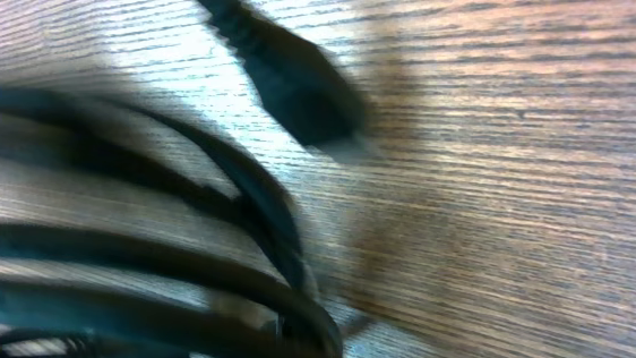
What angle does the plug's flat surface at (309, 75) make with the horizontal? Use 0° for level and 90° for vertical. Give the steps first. Normal (right, down, forward): [-0.43, 0.06, -0.90]
Up: [-0.43, 0.06, -0.90]
Result: 0°.
